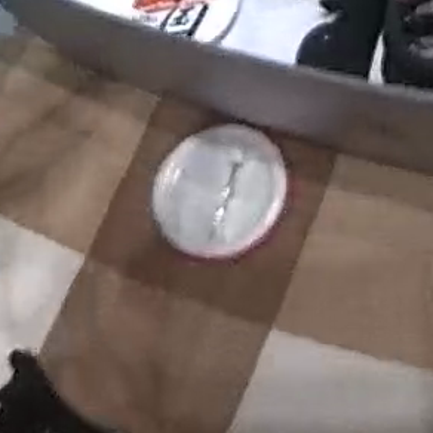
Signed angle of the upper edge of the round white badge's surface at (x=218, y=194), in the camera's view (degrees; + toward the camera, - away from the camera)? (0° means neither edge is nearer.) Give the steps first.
Normal (right, down, forward): [-0.50, -0.28, -0.82]
Result: -20
